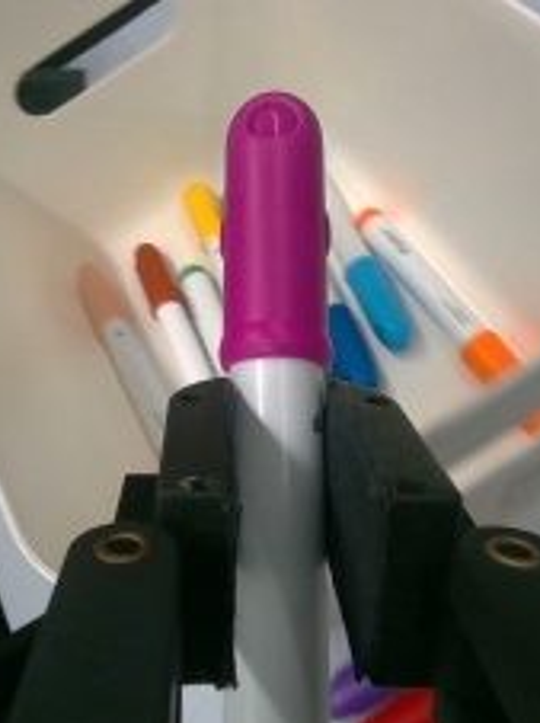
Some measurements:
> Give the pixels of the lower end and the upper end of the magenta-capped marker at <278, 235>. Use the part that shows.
<275, 367> and <281, 93>
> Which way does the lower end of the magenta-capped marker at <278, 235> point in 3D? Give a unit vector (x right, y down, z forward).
x=-0.02, y=0.97, z=-0.23
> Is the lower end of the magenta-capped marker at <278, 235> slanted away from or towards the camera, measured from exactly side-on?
Towards
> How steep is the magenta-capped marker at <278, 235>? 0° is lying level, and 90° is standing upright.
12°
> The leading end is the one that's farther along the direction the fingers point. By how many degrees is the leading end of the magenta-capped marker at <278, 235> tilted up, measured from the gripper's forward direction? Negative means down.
61
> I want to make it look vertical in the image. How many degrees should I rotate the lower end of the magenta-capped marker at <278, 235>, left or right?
Turn it 1° right
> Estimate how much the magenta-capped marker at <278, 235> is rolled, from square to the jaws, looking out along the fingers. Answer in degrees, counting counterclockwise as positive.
-3
